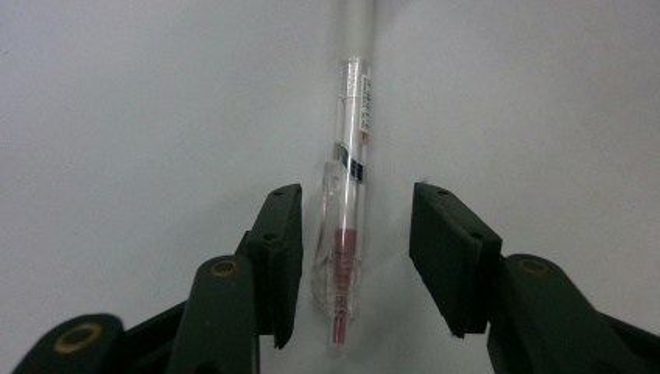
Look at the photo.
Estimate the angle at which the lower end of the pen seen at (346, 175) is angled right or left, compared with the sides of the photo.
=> left by 6 degrees
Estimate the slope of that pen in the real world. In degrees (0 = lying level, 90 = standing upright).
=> 1 degree
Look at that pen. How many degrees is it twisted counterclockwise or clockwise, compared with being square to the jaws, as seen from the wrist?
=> clockwise by 7 degrees
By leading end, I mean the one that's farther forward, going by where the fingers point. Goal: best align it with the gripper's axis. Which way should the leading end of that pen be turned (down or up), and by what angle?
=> turn it down by 64 degrees
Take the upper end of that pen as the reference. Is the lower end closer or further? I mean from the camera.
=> closer
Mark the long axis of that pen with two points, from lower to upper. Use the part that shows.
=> (329, 344) and (364, 0)
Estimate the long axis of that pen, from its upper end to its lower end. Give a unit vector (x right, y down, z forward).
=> x=-0.11, y=0.98, z=-0.15
